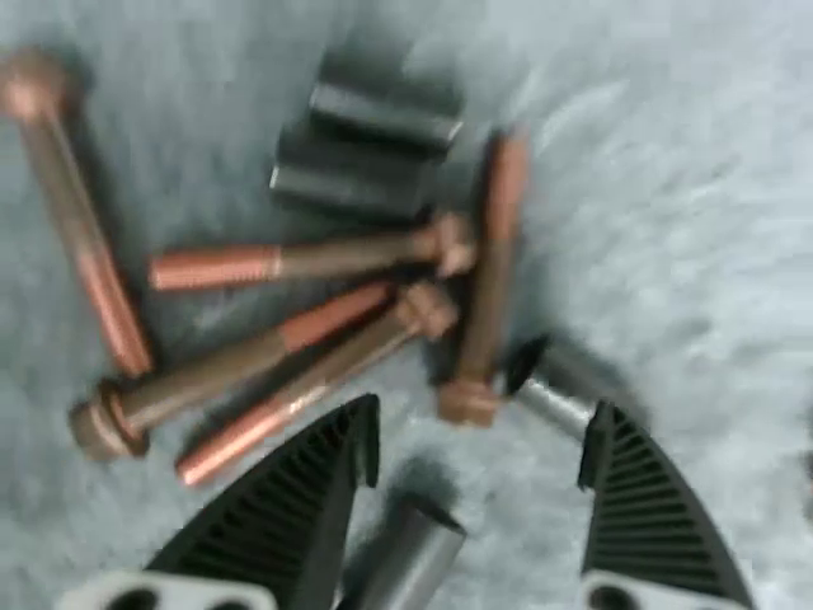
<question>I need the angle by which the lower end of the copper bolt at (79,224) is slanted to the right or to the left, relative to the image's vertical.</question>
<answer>21° to the right</answer>
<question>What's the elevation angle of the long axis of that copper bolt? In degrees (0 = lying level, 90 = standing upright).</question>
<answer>0°</answer>
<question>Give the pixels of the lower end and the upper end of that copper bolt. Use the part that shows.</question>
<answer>(138,375) and (14,51)</answer>
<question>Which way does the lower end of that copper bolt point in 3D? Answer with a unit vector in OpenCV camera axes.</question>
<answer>(0.35, 0.93, 0.01)</answer>
